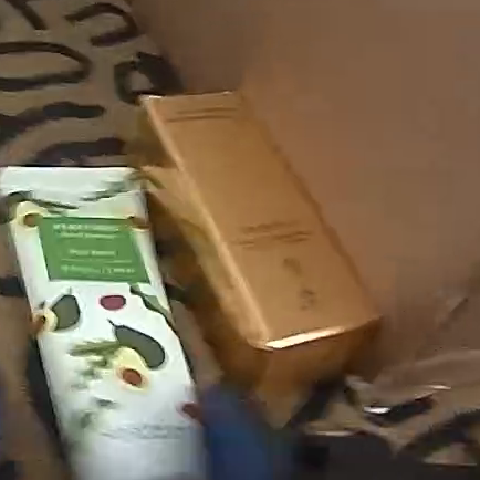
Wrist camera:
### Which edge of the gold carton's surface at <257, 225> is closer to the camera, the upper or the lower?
The lower edge

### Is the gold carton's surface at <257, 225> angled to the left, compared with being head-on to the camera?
No

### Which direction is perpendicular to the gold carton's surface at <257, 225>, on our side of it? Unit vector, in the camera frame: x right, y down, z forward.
(0.30, -0.63, -0.72)

